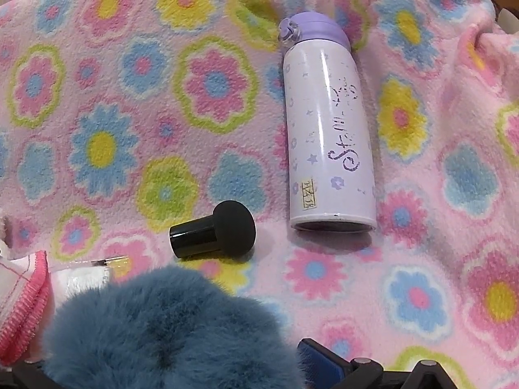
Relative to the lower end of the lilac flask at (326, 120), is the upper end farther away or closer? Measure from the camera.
Farther away
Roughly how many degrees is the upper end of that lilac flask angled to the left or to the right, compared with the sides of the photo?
7° left
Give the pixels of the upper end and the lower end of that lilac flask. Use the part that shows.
(306, 11) and (332, 232)
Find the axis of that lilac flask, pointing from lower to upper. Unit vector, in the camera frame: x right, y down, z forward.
x=0.02, y=-0.96, z=0.27
